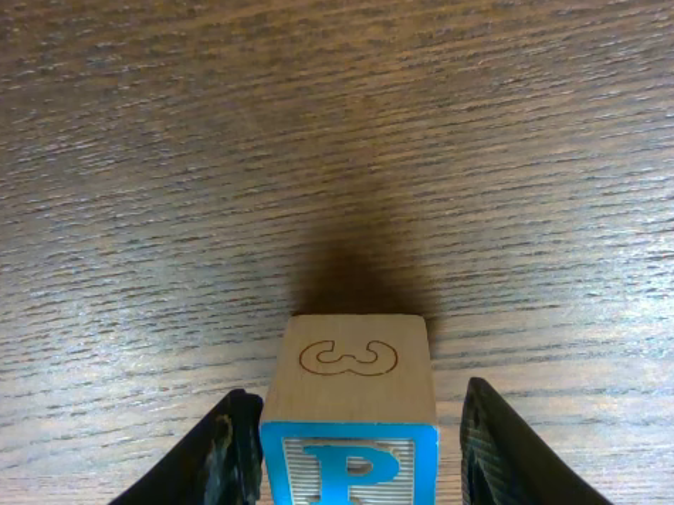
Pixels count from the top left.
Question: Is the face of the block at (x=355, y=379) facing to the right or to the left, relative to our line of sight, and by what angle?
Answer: left by 3 degrees

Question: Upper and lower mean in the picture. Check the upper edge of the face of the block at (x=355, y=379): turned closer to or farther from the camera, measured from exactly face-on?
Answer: farther

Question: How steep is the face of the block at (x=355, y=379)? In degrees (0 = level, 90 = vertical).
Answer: 86 degrees

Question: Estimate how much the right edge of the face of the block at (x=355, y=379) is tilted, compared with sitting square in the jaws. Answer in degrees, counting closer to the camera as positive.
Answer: 3

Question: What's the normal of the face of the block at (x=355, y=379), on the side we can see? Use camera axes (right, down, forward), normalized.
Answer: [-0.06, -0.85, -0.52]

